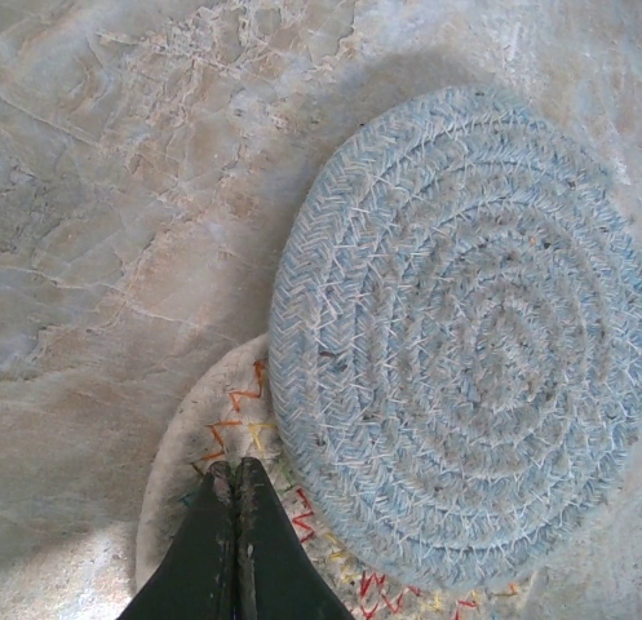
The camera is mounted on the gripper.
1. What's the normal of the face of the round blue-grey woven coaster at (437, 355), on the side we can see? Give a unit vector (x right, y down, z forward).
[0.55, 0.00, -0.83]
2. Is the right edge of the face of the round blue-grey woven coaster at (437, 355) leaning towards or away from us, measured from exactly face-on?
away from us
